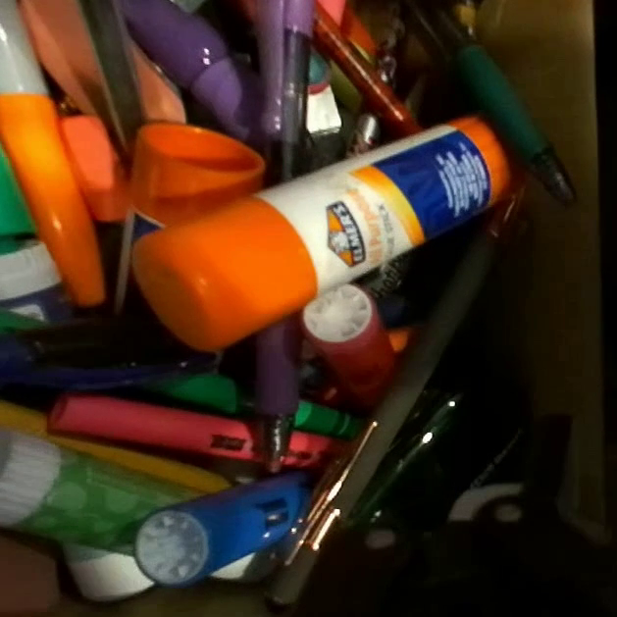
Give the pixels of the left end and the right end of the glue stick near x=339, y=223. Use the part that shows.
x=155, y=312 and x=502, y=145

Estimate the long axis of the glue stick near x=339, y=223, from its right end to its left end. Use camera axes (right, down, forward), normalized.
x=-0.78, y=0.48, z=-0.40

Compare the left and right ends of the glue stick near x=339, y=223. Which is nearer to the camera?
the left end

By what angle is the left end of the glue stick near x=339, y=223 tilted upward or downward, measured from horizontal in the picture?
26° downward

